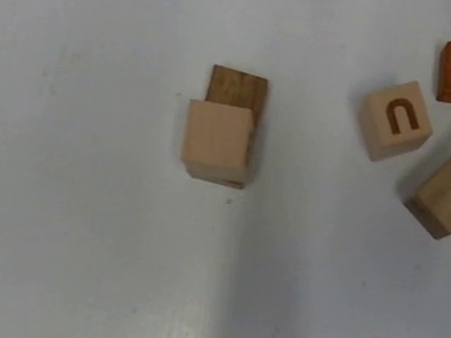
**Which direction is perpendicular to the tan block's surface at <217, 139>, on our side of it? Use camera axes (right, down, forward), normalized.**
x=-0.08, y=-0.24, z=-0.97

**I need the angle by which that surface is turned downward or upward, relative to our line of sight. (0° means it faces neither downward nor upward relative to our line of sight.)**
17 degrees up.

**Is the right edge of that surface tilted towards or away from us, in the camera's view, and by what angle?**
5 degrees towards.

